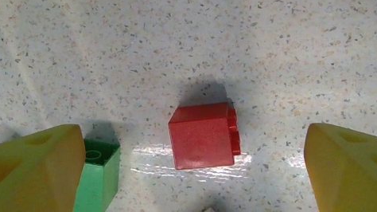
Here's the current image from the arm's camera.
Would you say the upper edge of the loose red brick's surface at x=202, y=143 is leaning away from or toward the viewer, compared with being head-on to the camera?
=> Toward.
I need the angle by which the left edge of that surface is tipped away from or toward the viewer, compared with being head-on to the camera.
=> 6 degrees away.
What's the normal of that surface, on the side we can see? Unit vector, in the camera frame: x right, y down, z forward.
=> x=-0.14, y=0.28, z=-0.95
